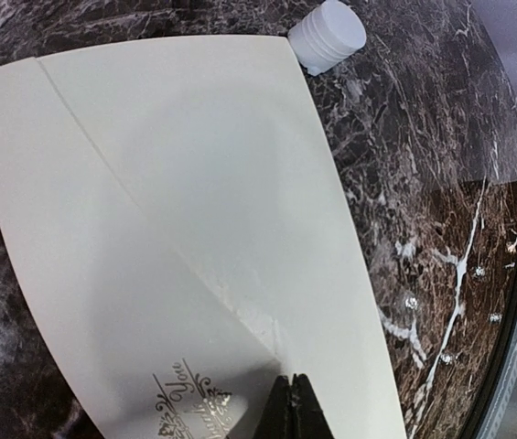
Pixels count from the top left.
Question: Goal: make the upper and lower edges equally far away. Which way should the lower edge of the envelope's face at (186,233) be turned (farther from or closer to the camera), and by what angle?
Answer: Turn it farther from the camera by 3°.

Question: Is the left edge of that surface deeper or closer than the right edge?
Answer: Closer.

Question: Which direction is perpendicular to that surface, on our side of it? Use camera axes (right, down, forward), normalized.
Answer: [0.50, -0.10, -0.86]

